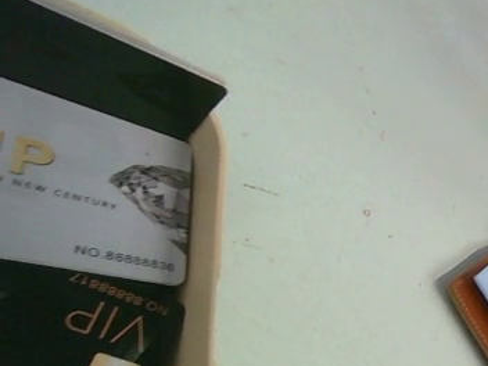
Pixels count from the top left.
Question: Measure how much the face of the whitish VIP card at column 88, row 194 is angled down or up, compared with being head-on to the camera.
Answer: Up by 29 degrees

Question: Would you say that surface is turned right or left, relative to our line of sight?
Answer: Right

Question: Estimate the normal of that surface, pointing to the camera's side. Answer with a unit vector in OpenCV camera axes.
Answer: (0.52, -0.46, -0.72)

